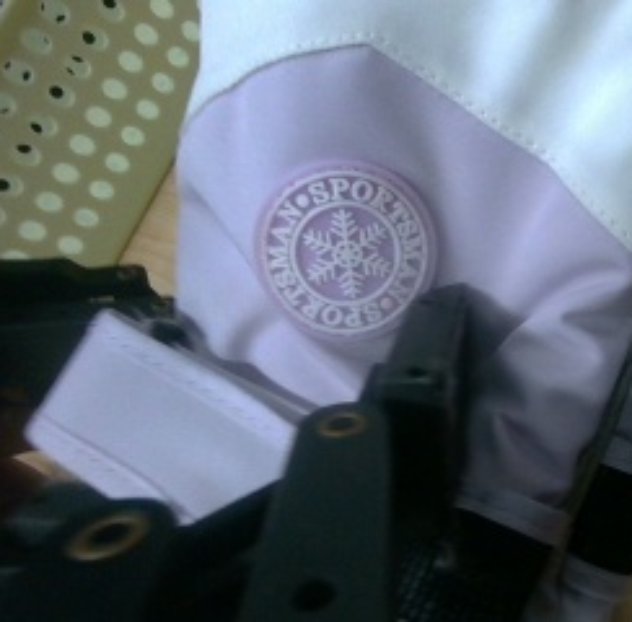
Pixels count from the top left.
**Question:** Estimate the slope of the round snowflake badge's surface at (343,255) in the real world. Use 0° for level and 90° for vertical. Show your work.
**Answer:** Normal (right, down, forward): x=-0.27, y=0.19, z=-0.94
Up: x=-0.75, y=-0.33, z=-0.58
Result: 47°

